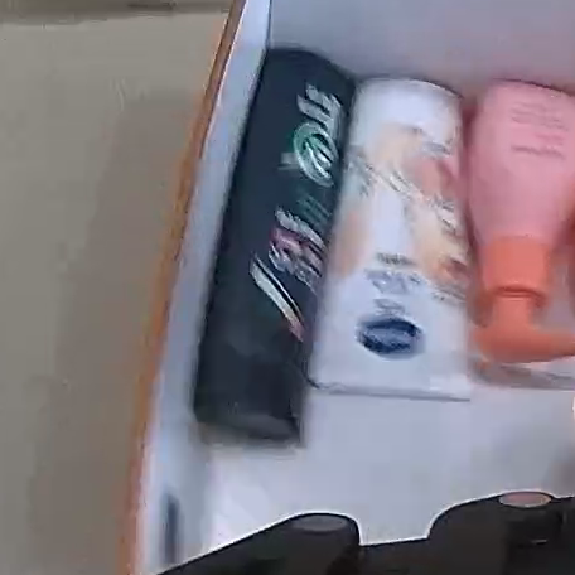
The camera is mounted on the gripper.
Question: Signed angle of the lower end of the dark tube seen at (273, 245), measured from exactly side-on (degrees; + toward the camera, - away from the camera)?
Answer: 24

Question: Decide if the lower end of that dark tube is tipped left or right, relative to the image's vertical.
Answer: left

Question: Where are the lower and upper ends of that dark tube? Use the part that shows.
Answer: (242, 441) and (316, 52)

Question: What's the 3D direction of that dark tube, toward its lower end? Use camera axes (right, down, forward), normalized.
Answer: x=-0.17, y=0.92, z=-0.36

